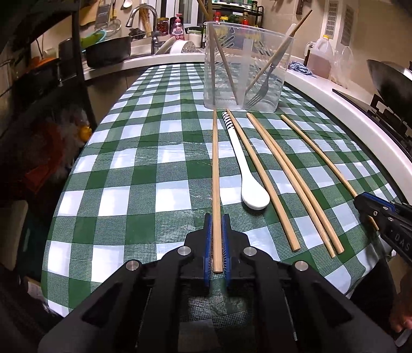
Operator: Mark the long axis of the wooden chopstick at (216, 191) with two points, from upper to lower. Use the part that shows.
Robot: (214, 109) and (217, 273)
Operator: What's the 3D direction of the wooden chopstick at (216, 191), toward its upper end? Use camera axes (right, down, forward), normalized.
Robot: (0.03, -0.72, 0.70)
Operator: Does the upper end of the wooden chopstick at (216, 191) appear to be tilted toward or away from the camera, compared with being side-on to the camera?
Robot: away
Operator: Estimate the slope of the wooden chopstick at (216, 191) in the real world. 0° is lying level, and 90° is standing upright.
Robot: 2 deg
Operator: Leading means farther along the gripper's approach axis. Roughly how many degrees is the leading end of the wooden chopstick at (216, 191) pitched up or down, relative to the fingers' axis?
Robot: 30 deg up
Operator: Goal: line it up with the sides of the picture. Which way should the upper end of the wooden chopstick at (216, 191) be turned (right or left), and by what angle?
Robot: turn it 1 deg right
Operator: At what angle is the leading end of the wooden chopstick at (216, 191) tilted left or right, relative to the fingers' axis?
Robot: 1 deg left
